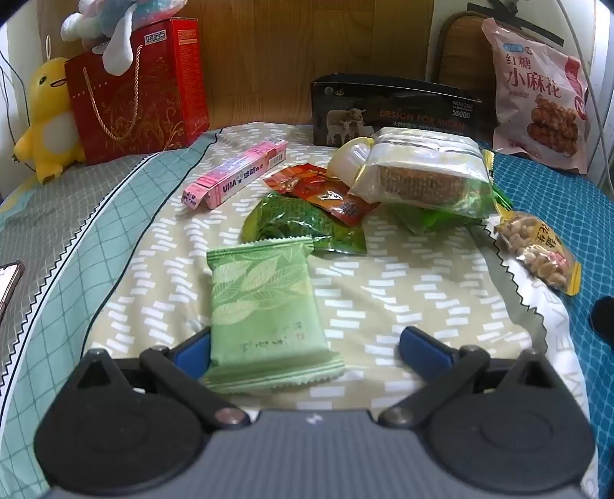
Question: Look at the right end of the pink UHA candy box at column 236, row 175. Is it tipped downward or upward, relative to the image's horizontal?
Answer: upward

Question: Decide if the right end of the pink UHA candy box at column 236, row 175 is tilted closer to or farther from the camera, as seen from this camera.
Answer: farther from the camera

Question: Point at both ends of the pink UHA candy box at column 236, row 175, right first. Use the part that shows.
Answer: column 287, row 144 and column 187, row 210

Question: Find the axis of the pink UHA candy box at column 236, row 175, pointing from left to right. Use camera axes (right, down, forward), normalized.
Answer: x=0.48, y=-0.58, z=0.66

